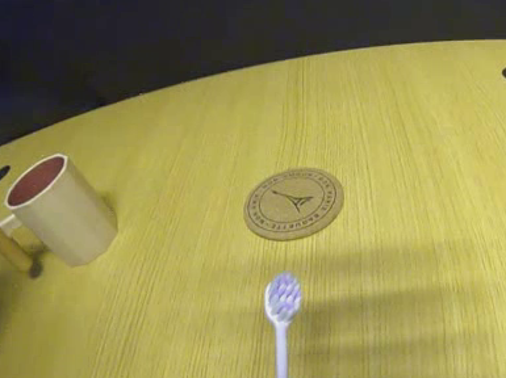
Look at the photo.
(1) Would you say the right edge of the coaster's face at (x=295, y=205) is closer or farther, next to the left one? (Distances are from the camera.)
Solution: closer
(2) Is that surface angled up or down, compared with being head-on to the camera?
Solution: up
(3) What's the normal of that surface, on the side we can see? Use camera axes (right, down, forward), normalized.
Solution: [-0.31, -0.70, -0.64]
